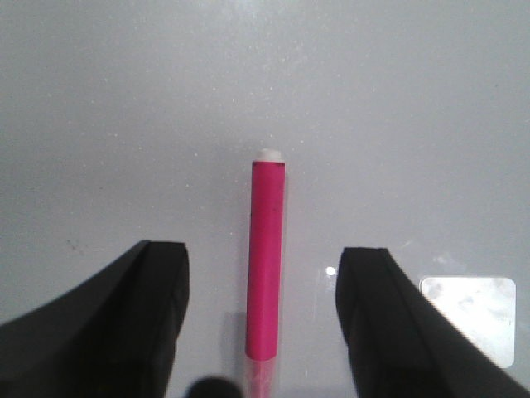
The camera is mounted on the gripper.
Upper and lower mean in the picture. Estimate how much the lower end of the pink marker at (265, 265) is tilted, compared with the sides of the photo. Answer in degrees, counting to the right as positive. -2
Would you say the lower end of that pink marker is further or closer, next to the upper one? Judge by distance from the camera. Further
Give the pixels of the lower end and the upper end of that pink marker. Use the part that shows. (260, 397) and (270, 149)
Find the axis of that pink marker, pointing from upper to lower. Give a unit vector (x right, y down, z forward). x=-0.04, y=0.99, z=0.13
